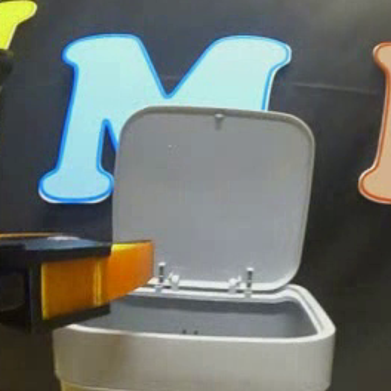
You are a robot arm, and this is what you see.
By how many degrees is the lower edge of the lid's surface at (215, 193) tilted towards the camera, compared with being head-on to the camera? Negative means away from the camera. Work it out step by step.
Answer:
Normal (right, down, forward): x=-0.08, y=0.12, z=-0.99
Result: -6
